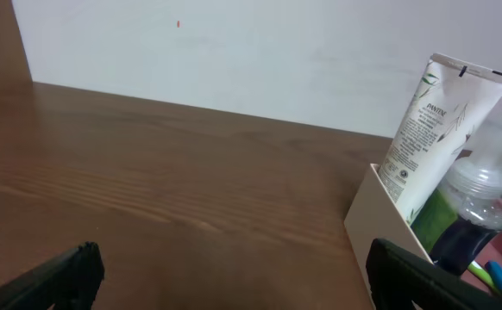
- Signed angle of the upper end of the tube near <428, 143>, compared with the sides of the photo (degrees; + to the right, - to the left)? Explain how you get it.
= Ends: upper <473, 59>; lower <389, 215>
Result: 28
